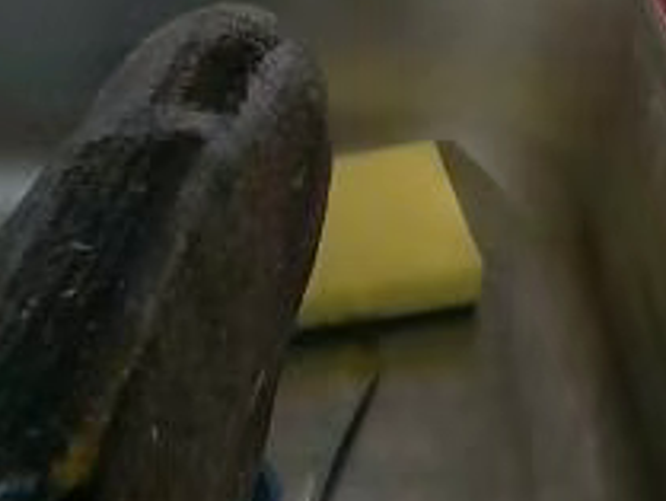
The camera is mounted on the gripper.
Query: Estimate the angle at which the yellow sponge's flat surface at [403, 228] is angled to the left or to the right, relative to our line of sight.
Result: 3 deg to the right
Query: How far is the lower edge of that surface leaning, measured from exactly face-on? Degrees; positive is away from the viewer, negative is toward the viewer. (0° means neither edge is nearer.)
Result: -35
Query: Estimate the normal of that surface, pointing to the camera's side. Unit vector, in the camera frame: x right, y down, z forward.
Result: [0.00, -0.56, -0.83]
